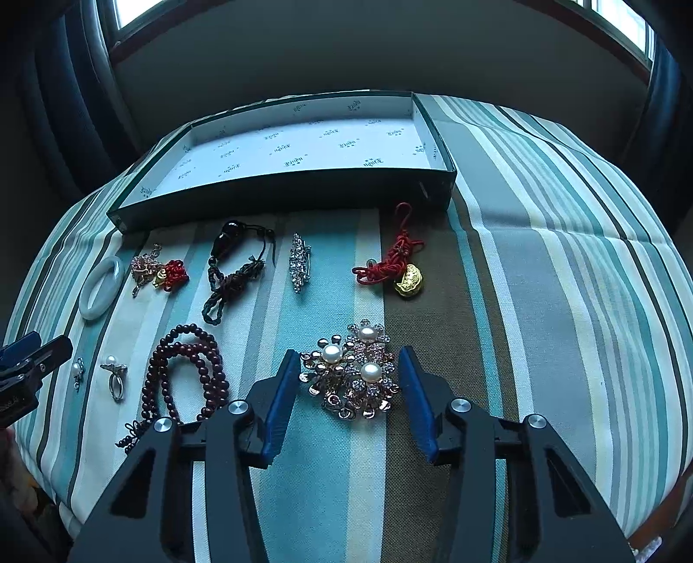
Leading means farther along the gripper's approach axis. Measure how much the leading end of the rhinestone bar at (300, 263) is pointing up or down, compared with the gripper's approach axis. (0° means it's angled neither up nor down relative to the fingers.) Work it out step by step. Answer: Ends: upper (299, 232); lower (301, 293)
Axis, lower to upper (right, down, forward): (-0.12, -0.87, 0.47)
Fingers: (0.01, -0.22, 0.97)
Result: Up by 49°
